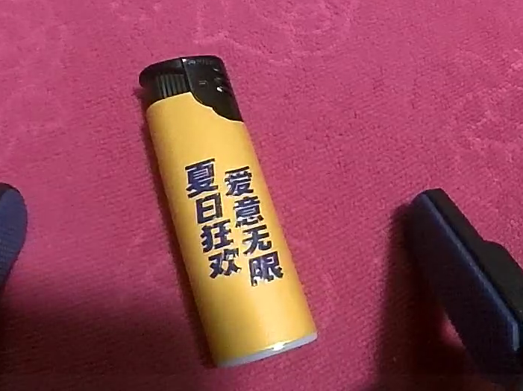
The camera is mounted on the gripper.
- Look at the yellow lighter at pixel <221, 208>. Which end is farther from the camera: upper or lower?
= Upper.
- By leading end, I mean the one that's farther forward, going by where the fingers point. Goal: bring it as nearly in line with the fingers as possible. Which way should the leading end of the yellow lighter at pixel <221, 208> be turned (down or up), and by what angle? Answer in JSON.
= {"turn": "down", "degrees": 41}
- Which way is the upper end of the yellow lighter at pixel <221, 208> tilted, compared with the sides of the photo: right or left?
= Left.
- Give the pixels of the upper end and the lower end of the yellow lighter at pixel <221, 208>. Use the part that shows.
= <177, 57> and <267, 357>
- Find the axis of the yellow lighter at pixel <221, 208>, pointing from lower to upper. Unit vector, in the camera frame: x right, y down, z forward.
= [-0.31, -0.91, 0.27]
